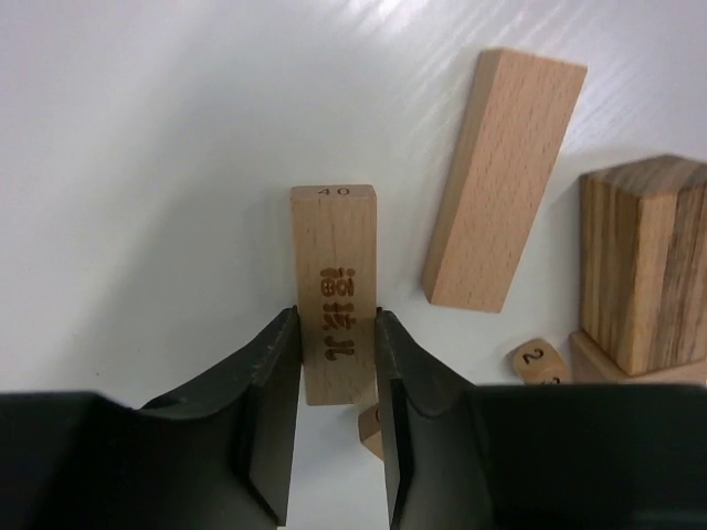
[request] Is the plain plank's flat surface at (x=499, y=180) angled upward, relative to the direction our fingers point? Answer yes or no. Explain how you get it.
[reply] Normal (right, down, forward): x=0.03, y=0.38, z=-0.92
Fingers: x=0.00, y=-0.76, z=0.65
Result: Yes.
